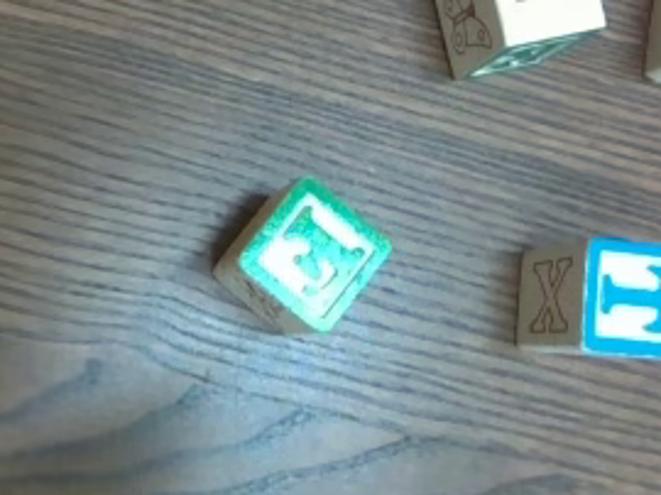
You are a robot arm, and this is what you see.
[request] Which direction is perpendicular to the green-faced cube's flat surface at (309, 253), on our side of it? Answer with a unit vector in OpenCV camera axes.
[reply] [0.30, -0.17, -0.94]
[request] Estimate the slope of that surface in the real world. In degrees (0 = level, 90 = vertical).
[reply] 3°
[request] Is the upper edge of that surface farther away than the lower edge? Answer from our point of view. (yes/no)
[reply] yes
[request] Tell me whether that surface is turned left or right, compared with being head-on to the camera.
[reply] right
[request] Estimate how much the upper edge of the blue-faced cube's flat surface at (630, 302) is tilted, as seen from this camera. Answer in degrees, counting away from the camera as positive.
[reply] 6
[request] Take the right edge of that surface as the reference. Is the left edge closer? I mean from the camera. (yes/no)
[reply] yes
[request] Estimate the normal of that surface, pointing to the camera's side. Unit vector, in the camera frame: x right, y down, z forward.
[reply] [0.32, -0.15, -0.94]
